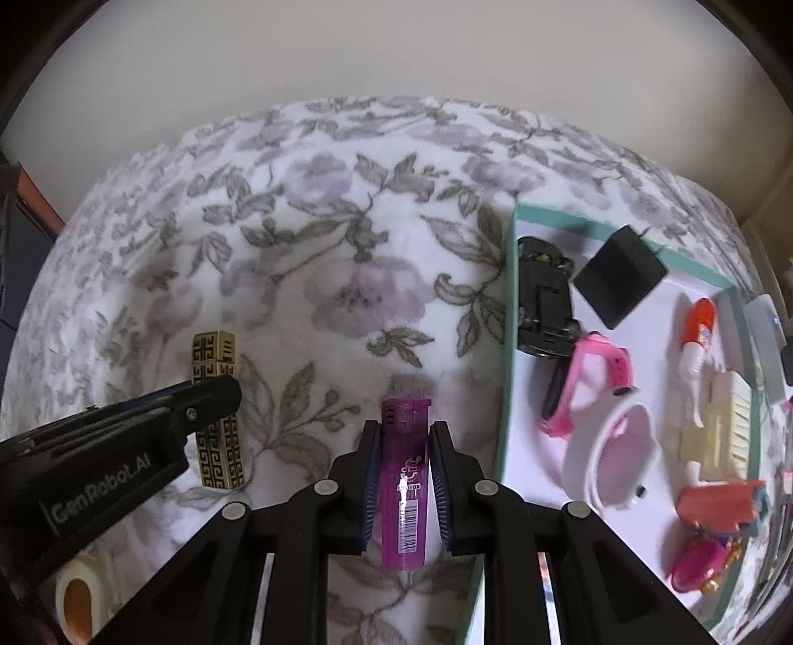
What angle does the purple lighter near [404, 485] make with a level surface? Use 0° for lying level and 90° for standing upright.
15 degrees

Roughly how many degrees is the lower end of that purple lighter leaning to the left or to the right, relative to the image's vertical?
0 degrees

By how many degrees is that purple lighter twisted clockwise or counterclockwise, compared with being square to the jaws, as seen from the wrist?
0 degrees

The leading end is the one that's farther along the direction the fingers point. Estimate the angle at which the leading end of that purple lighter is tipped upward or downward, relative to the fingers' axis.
70 degrees upward

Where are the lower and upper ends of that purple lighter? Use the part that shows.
[404, 570] and [404, 398]

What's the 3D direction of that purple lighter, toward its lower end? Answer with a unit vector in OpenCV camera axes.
x=0.00, y=0.99, z=-0.17

